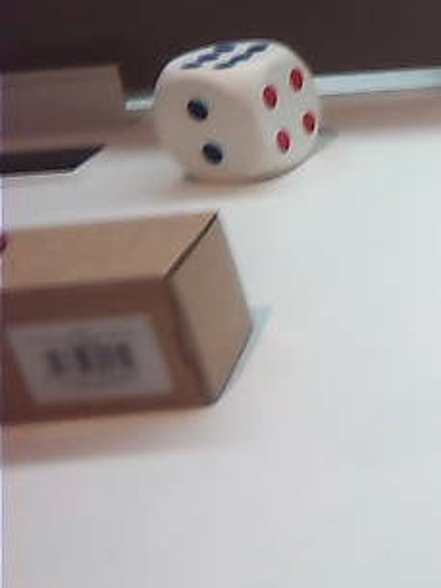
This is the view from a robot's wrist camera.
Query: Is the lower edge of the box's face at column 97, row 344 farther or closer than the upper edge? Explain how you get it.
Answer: Normal (right, down, forward): x=-0.31, y=0.49, z=-0.82
Result: Farther.
